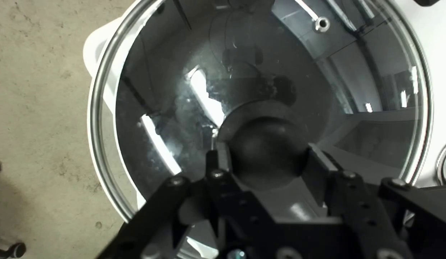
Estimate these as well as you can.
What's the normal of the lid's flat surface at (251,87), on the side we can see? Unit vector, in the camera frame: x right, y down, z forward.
[-0.02, 0.16, -0.99]
